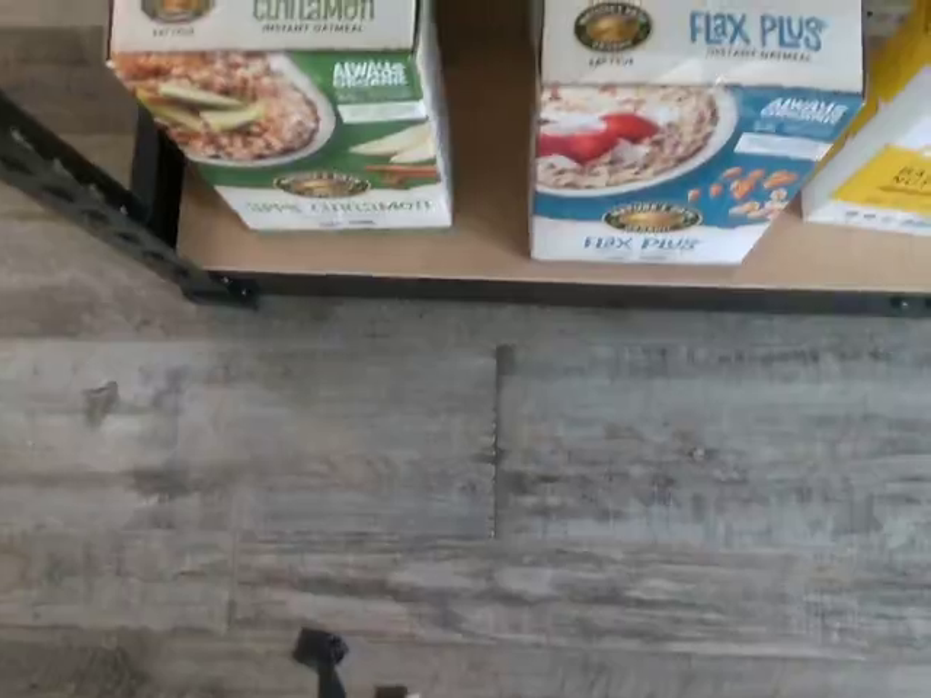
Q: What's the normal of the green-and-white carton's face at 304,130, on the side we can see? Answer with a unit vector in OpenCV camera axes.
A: (0.00, 0.98, -0.21)
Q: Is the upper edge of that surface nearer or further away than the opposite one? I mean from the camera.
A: Nearer.
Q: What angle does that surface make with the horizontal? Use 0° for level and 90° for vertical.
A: 87°.
